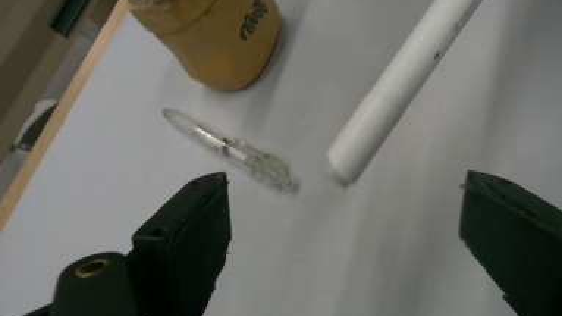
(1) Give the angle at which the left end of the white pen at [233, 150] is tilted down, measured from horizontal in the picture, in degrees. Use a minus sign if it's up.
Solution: -28
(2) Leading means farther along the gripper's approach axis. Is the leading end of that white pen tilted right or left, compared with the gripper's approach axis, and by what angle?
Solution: Left by 52°.
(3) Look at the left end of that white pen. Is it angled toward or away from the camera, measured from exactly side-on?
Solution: Away from the camera.
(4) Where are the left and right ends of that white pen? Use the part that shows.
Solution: [162, 112] and [298, 184]
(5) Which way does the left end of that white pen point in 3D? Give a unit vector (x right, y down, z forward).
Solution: [-0.72, -0.35, 0.60]
